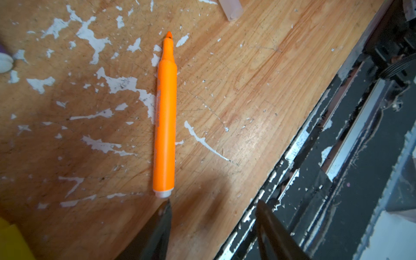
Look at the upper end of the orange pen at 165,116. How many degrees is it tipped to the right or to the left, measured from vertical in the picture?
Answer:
To the right by 2 deg
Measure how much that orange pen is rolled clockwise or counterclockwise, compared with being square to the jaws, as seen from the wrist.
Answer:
Clockwise by 1 deg
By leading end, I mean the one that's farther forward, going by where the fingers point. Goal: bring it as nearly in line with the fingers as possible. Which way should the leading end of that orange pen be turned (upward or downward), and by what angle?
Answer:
Turn it downward by 59 deg
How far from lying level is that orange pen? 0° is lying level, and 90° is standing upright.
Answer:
1 deg
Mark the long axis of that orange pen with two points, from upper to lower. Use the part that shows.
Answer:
169,31 and 163,197
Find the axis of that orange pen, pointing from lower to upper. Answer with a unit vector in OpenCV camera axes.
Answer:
[0.01, -1.00, 0.05]
